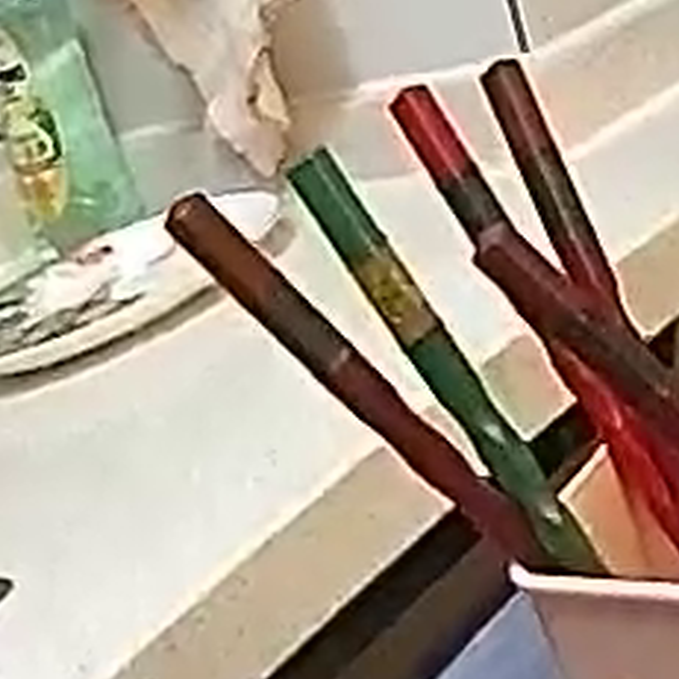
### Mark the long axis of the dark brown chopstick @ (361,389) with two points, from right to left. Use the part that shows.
(554,571) and (173,204)

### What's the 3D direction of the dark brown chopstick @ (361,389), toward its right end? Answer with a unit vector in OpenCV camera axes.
x=0.69, y=0.65, z=0.31

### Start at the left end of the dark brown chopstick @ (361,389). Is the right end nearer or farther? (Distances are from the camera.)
Farther.

